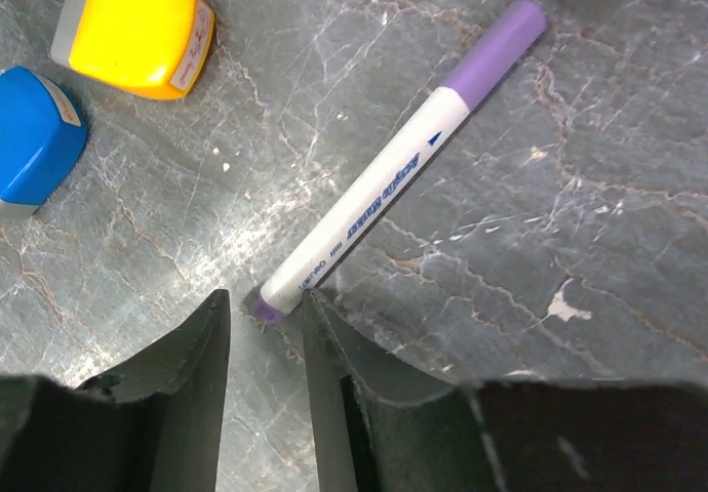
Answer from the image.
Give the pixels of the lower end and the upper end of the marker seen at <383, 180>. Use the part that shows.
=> <259, 318> and <540, 5>
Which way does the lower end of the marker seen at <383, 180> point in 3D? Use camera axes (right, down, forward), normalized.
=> [-0.67, 0.74, 0.11]
